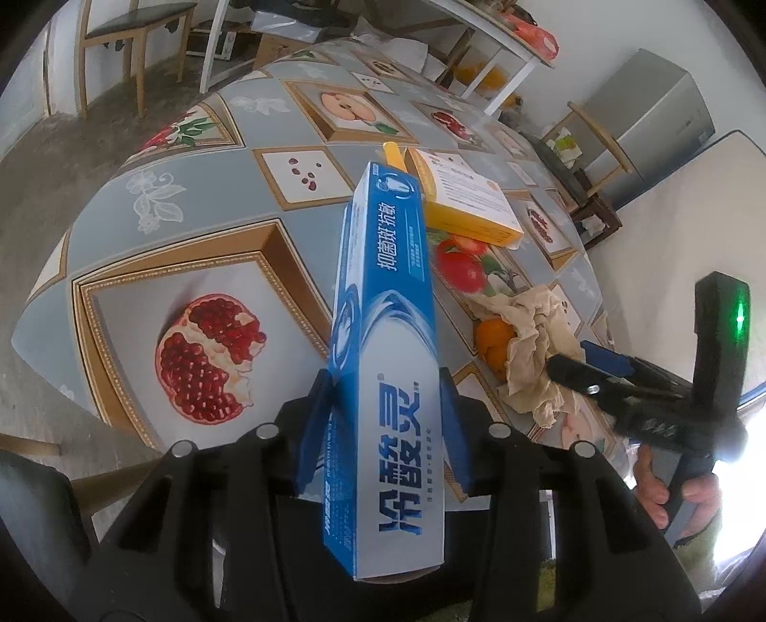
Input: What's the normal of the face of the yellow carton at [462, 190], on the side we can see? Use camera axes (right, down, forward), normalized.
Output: [0.43, -0.42, -0.80]
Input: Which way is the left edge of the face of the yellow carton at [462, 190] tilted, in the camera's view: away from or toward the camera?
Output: Toward the camera
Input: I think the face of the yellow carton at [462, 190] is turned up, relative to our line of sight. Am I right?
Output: Yes
